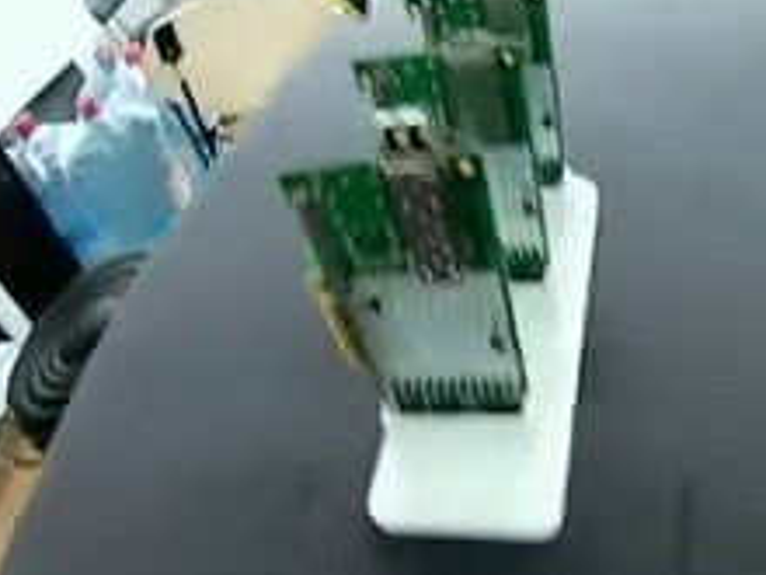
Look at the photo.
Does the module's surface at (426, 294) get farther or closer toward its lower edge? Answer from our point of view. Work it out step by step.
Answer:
Normal (right, down, forward): (-0.21, 0.65, -0.73)
Result: Farther
